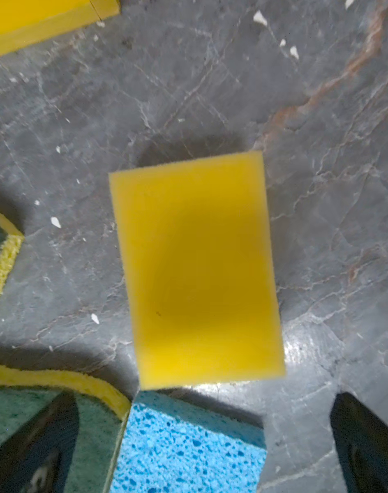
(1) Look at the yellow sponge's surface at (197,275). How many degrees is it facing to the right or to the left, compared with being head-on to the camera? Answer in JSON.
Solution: {"direction": "left", "degrees": 3}
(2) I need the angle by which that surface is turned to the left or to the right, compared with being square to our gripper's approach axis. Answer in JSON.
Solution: {"direction": "left", "degrees": 2}
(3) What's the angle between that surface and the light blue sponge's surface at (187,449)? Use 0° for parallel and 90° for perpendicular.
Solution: 1 degree
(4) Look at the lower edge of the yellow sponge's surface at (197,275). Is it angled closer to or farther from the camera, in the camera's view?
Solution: farther
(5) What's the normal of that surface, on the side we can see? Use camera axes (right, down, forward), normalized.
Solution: x=-0.06, y=0.08, z=-1.00
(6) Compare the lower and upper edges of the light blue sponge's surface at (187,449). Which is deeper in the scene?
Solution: the lower edge
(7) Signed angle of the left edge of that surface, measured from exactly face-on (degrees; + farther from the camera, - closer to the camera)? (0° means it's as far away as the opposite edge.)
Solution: 6
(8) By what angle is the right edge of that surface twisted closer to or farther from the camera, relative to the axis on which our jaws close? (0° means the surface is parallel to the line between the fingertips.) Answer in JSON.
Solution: {"direction": "closer", "degrees": 3}
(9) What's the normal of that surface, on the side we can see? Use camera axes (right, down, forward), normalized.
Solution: x=-0.08, y=0.07, z=-0.99
